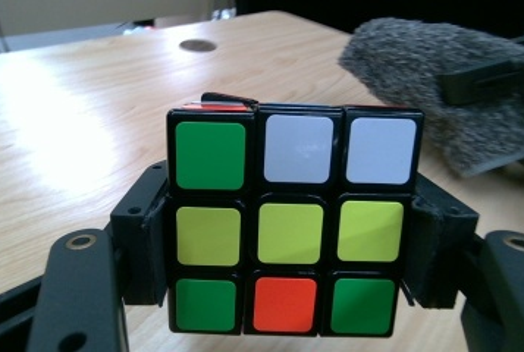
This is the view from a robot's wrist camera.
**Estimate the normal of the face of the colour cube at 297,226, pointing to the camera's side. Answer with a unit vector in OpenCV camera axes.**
(0.02, 0.19, -0.98)

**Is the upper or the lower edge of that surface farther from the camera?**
the lower edge

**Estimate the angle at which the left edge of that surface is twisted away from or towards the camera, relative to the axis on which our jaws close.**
away from the camera by 2°

